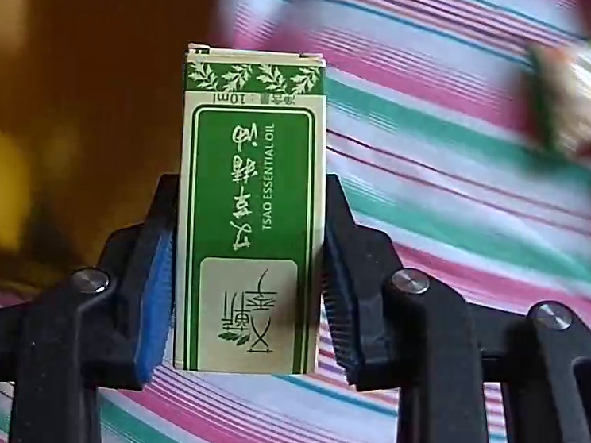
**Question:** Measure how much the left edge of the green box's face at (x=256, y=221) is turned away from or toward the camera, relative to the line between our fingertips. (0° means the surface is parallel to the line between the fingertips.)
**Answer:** Away by 1°

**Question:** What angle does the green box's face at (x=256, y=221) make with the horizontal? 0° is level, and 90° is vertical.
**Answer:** 19°

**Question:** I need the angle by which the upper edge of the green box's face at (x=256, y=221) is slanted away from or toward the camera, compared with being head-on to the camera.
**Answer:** Toward by 6°

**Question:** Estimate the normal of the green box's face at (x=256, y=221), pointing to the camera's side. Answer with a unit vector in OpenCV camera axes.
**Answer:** [0.08, 0.10, -0.99]

